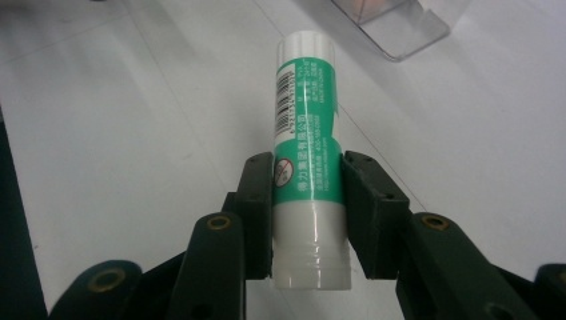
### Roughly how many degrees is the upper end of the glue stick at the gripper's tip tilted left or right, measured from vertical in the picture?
left by 2 degrees

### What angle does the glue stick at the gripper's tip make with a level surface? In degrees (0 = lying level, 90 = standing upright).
5 degrees

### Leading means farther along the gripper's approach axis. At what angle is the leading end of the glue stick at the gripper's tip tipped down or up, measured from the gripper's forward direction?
up by 54 degrees

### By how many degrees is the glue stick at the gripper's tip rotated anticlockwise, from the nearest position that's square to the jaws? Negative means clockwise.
0

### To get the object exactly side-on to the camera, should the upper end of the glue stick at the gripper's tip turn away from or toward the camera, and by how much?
turn it toward the camera by 21 degrees

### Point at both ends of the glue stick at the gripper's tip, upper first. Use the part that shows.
<304, 31> and <312, 290>

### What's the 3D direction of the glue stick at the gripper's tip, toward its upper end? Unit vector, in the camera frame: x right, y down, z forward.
x=0.00, y=-0.95, z=0.30

